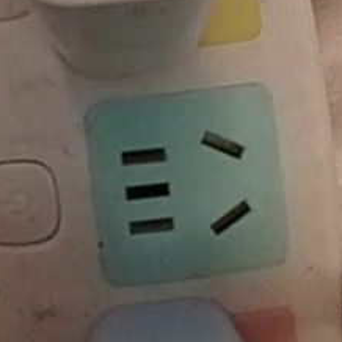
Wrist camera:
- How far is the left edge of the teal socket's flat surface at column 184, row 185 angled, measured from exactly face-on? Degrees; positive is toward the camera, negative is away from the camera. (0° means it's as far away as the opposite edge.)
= 4
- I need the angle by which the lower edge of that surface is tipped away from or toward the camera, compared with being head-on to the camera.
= away by 5 degrees
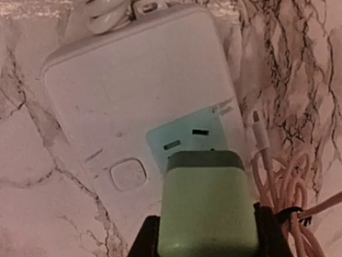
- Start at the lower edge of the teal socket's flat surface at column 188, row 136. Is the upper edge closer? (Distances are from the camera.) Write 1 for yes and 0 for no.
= 1
